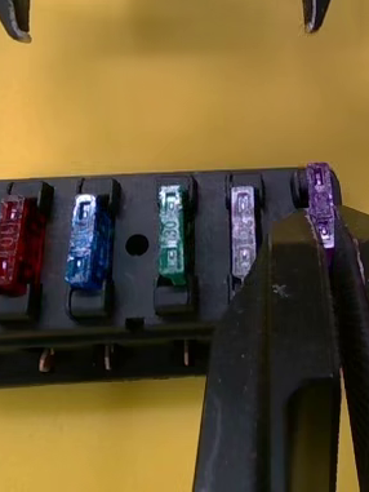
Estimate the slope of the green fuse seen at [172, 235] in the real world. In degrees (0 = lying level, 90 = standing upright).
8°
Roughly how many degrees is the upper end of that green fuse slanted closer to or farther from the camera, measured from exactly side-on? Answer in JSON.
{"direction": "farther", "degrees": 25}
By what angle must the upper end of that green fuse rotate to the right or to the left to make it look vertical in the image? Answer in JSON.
{"turn": "none", "degrees": 0}
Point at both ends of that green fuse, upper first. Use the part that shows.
[172, 185] and [172, 285]
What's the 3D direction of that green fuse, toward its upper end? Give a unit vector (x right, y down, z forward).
[-0.02, -0.92, 0.39]
